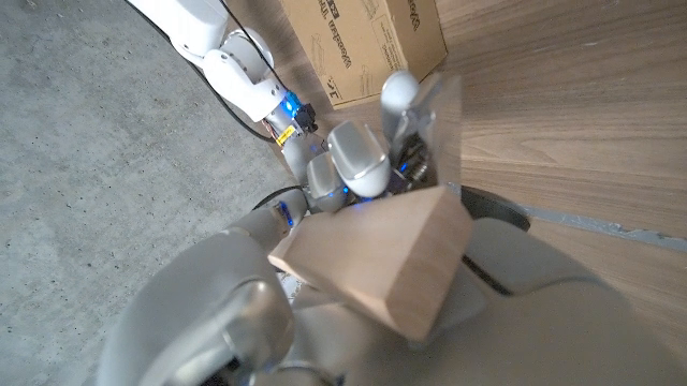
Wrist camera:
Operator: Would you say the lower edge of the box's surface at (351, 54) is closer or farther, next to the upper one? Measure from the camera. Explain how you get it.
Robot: Normal (right, down, forward): x=-0.64, y=0.67, z=-0.39
Result: Farther
